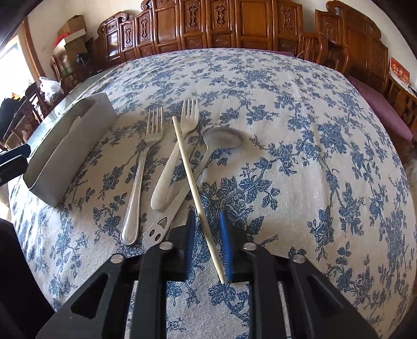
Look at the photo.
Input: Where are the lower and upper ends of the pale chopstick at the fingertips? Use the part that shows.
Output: 224,283 and 173,116
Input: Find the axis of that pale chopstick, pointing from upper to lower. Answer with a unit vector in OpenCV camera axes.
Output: x=0.30, y=0.77, z=-0.56
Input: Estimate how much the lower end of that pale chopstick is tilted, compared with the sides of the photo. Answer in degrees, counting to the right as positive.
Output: 17
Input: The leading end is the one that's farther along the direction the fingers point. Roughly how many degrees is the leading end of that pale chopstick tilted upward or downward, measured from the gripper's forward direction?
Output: Up by 41 degrees
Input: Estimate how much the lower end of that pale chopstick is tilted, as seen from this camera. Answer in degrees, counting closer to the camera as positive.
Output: 35
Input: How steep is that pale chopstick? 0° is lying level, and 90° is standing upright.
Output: 2 degrees
